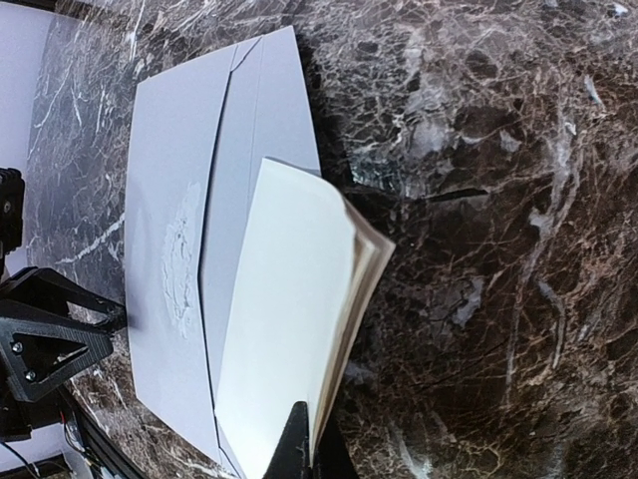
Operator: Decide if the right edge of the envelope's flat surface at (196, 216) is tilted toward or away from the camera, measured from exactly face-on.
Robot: toward
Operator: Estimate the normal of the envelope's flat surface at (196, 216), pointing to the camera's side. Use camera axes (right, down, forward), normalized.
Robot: [-0.54, 0.04, -0.84]
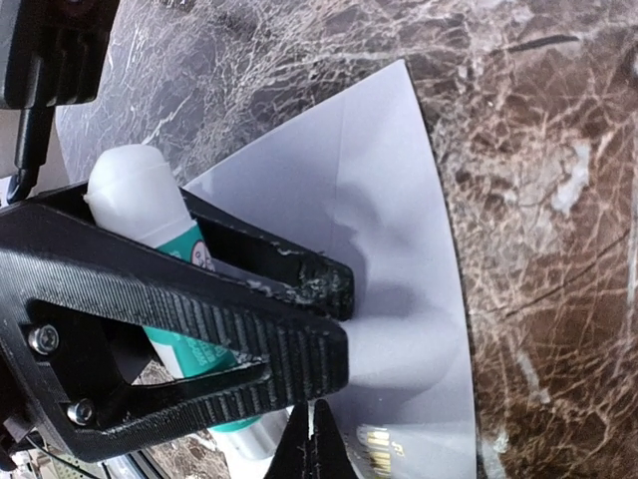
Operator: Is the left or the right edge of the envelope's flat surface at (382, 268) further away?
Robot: left
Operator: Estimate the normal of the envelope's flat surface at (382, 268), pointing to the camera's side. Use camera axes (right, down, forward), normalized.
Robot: [-0.63, 0.00, -0.78]
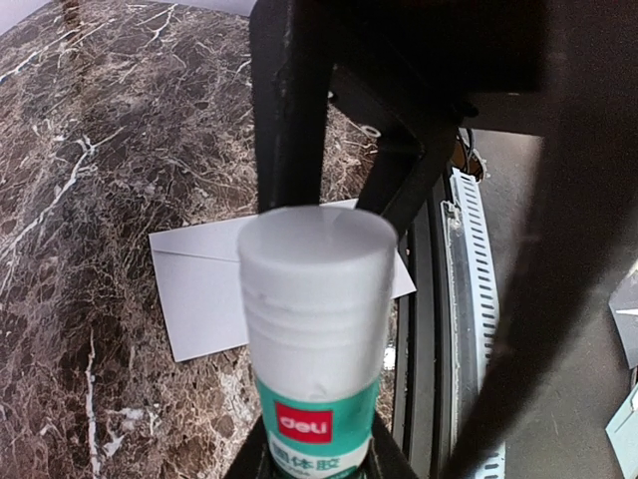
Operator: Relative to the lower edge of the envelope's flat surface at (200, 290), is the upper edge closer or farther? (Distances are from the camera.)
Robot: farther
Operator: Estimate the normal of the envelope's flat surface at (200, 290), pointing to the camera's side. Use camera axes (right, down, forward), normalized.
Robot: [0.28, -0.52, -0.81]
